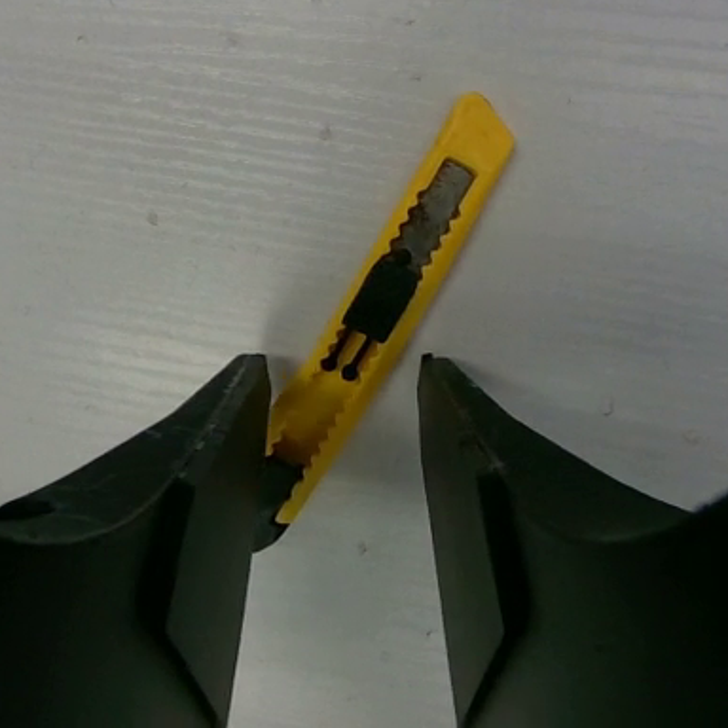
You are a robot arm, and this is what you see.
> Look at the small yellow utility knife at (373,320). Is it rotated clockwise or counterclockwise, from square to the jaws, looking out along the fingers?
CW
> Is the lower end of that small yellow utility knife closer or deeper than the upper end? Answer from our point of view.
deeper
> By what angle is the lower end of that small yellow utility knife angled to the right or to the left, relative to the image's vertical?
30 degrees left
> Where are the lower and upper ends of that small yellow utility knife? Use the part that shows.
(246,540) and (496,104)
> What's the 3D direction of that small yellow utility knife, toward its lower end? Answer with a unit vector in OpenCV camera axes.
(-0.48, 0.82, 0.32)
